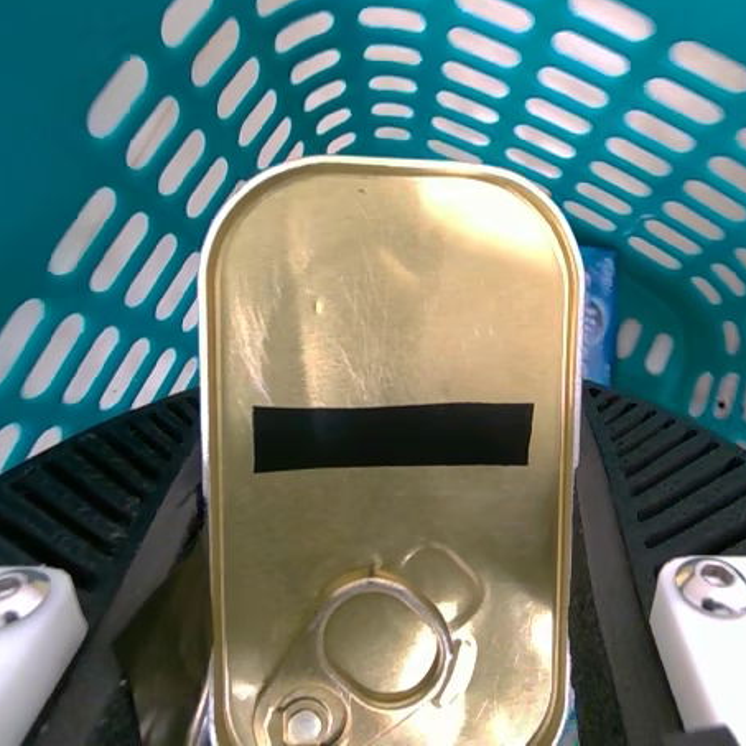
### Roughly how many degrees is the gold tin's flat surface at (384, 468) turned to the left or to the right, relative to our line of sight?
2° right

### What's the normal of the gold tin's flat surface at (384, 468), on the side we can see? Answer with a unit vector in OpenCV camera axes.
[0.01, 0.05, -1.00]

